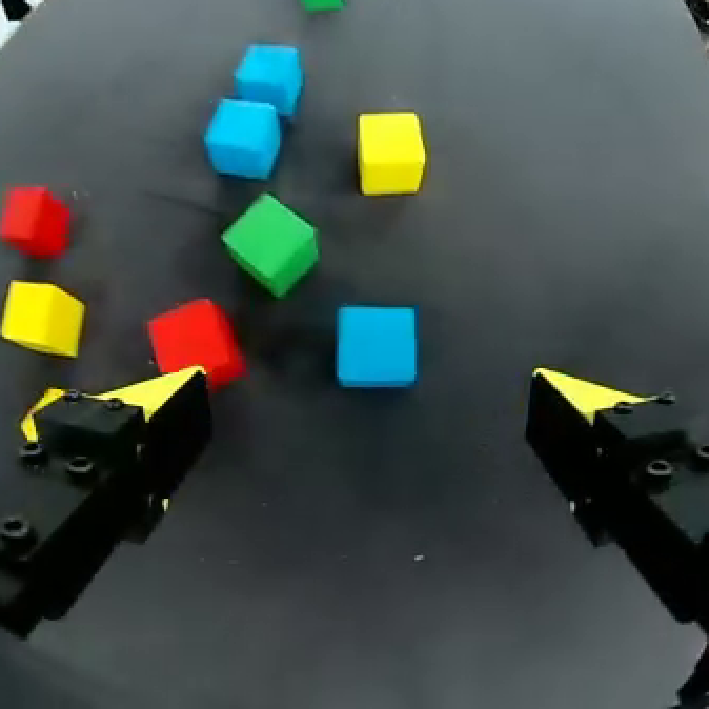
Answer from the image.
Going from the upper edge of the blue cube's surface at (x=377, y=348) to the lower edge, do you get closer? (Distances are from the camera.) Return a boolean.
True

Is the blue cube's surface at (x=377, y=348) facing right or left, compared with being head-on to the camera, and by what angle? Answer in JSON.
{"direction": "right", "degrees": 3}

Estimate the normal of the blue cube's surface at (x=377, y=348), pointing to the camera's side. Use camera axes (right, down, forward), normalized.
x=0.00, y=-0.18, z=-0.98

